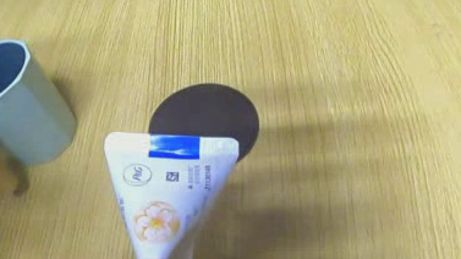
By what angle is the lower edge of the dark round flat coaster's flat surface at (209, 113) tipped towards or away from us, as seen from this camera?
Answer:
35° towards us
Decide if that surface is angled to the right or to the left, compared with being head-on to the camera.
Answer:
to the left
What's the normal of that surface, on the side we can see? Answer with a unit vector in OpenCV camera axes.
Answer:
(-0.07, -0.53, -0.85)
